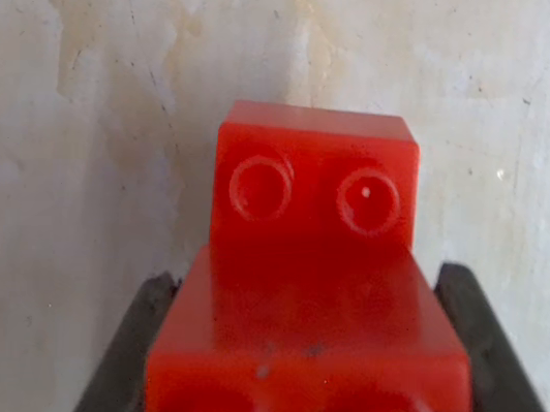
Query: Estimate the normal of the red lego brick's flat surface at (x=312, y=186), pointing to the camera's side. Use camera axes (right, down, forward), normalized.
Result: (0.02, 0.12, -0.99)
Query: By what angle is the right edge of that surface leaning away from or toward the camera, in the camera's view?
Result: 4 deg away from the camera.
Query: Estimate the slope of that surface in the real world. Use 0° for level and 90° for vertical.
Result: 8 deg.
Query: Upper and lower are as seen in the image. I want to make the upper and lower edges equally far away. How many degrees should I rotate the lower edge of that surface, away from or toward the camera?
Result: Turn it 6 deg toward the camera.
